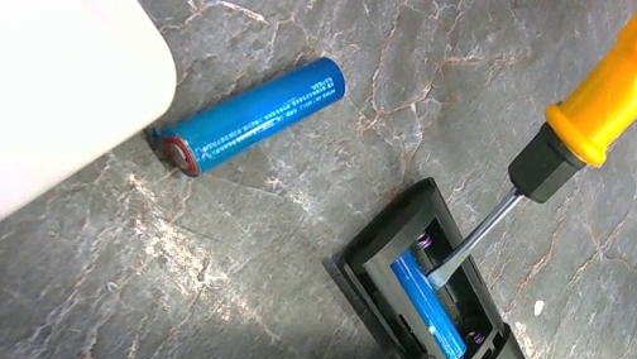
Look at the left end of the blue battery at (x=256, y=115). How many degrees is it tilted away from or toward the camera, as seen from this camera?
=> 29° toward.
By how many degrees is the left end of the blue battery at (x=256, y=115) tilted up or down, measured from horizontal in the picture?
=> 26° down.
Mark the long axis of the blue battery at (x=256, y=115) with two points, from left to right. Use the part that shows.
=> (x=167, y=158) and (x=342, y=74)
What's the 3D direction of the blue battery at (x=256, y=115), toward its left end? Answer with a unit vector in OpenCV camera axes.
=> x=-0.74, y=0.45, z=-0.50
